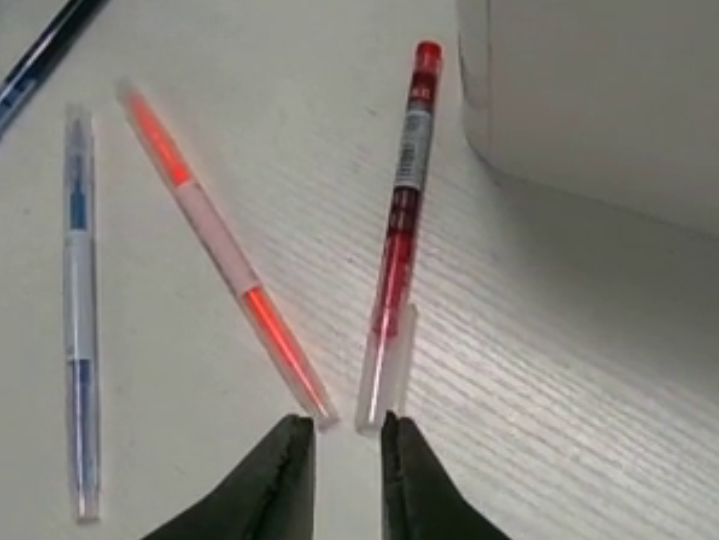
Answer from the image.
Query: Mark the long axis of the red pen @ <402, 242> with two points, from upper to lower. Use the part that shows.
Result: <428, 42> and <377, 434>
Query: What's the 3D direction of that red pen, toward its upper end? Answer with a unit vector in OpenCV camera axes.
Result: x=0.13, y=-0.95, z=0.29
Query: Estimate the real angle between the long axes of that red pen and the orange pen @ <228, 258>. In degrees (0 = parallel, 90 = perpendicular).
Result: 39 degrees.
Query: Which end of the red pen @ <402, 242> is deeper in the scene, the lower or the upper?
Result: Upper.
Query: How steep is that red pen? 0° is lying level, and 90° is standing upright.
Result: 2 degrees.
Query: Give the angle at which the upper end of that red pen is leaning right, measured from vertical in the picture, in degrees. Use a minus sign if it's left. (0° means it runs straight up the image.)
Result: 7
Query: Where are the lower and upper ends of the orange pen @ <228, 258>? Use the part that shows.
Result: <329, 424> and <121, 83>
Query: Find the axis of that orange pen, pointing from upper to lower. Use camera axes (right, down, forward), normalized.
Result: x=0.51, y=0.77, z=-0.37
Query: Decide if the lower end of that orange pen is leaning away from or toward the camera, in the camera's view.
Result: Toward.
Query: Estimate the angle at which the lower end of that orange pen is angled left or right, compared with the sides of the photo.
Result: Right by 31 degrees.
